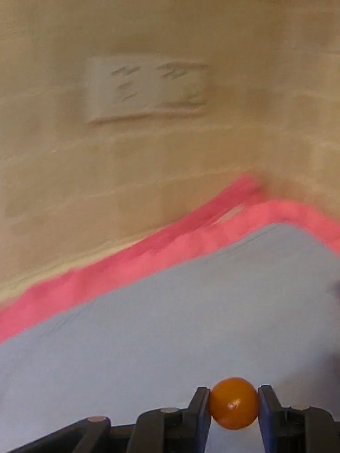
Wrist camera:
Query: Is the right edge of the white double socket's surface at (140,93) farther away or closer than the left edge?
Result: farther away
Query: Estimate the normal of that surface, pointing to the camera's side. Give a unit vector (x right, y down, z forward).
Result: (0.54, 0.35, -0.77)
